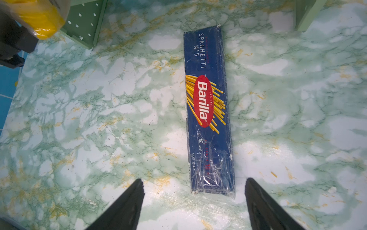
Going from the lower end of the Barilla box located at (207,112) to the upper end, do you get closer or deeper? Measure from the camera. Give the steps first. Ends: upper (200,28); lower (215,197)
Axis, lower to upper (right, down, forward): x=-0.05, y=-0.98, z=0.21
Result: deeper
